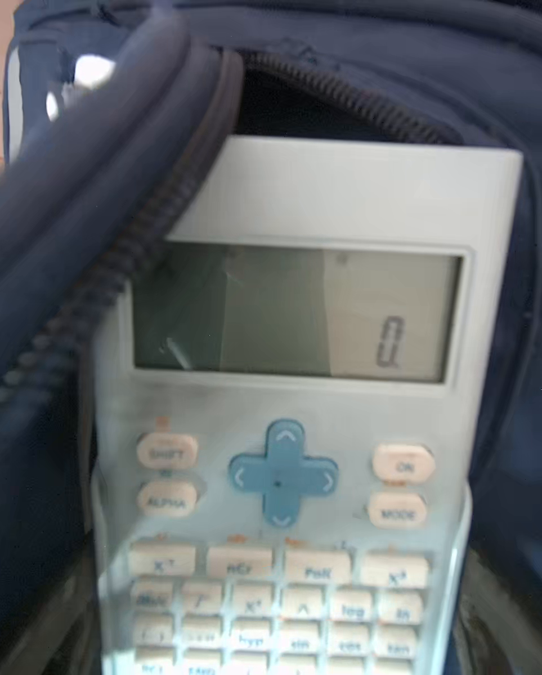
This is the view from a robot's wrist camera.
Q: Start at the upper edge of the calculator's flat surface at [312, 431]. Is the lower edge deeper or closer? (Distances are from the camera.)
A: Deeper
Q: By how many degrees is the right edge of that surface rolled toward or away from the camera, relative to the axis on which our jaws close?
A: 1° toward
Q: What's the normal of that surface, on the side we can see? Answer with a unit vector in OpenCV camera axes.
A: x=-0.02, y=0.19, z=-0.98
